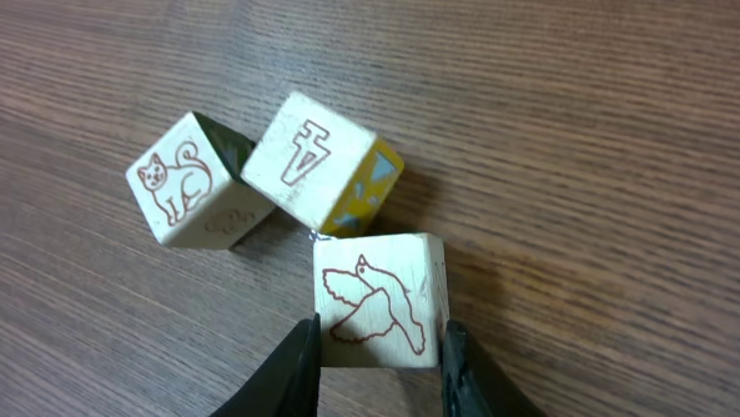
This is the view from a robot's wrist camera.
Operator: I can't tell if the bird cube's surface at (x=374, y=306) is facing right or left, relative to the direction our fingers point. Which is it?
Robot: Left
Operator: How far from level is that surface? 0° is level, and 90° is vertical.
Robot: 1°
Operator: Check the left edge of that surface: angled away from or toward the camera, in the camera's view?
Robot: Away
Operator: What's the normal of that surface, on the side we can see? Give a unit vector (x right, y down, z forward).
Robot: x=-0.31, y=-0.13, z=-0.94
